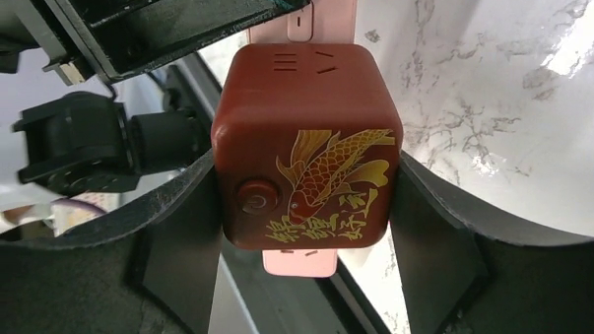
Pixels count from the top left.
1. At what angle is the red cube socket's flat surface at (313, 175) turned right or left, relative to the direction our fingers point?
0 degrees
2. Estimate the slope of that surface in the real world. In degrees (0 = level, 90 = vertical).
54 degrees
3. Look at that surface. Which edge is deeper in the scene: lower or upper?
the lower edge
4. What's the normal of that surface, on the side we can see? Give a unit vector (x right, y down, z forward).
x=-0.02, y=0.60, z=-0.80
